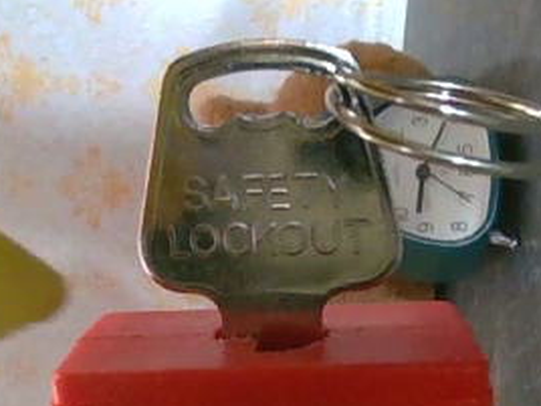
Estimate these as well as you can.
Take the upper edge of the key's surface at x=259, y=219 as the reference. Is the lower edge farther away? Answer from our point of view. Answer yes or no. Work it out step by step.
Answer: Normal (right, down, forward): x=-0.06, y=-0.28, z=-0.96
Result: No
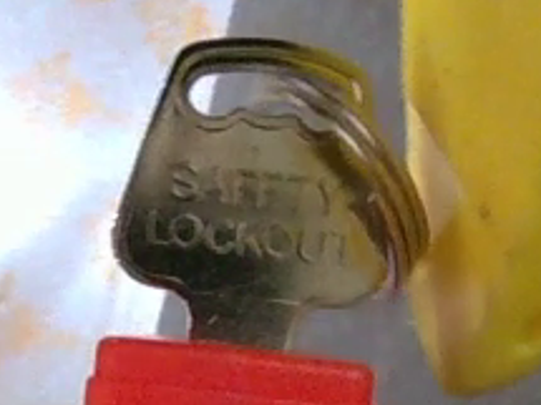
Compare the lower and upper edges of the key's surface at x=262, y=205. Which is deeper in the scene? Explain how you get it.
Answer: Normal (right, down, forward): x=0.04, y=-0.18, z=-0.98
Result: The upper edge
